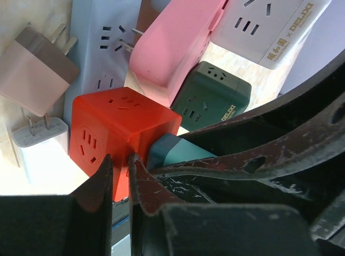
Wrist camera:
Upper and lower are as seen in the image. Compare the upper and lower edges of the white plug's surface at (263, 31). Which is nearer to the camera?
upper
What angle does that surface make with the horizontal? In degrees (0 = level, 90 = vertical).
64°
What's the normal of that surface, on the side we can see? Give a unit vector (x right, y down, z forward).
(-0.24, 0.48, -0.85)
